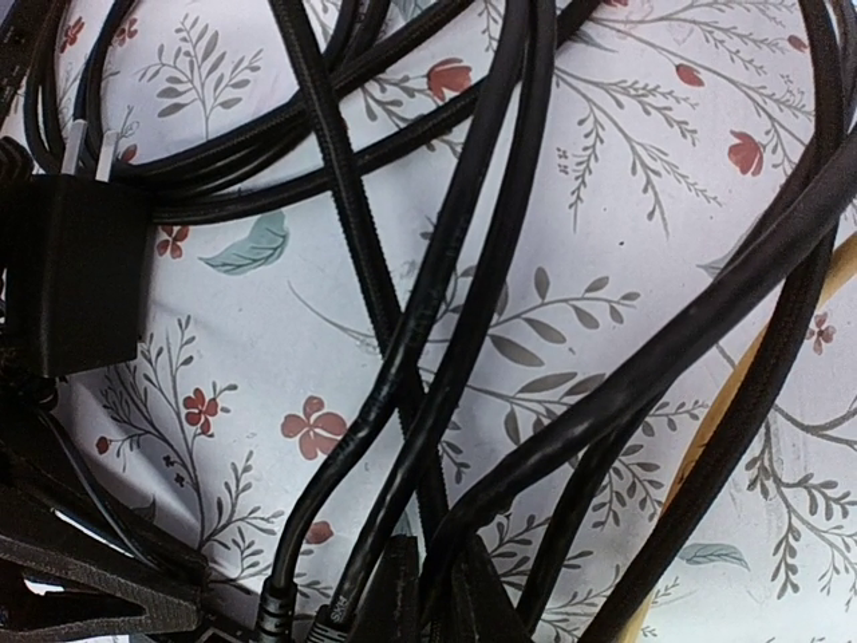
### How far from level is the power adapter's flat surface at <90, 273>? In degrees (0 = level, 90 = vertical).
84 degrees

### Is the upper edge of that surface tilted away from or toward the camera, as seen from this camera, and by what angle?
7 degrees toward the camera

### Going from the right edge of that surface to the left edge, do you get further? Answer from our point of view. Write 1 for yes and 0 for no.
0

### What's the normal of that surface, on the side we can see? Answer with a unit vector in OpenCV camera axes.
(0.95, 0.17, -0.27)

